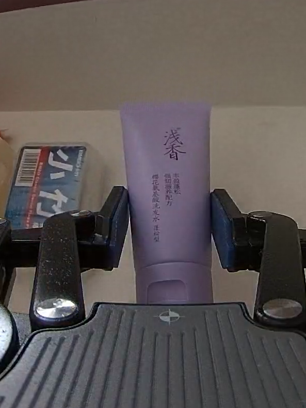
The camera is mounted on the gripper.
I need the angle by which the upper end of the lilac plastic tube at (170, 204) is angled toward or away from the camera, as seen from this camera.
3 degrees toward the camera
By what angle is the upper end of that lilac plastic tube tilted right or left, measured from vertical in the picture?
3 degrees left
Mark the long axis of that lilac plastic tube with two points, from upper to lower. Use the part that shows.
(166, 102) and (175, 304)
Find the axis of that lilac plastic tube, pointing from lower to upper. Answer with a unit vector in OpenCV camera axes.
[-0.04, -1.00, -0.04]
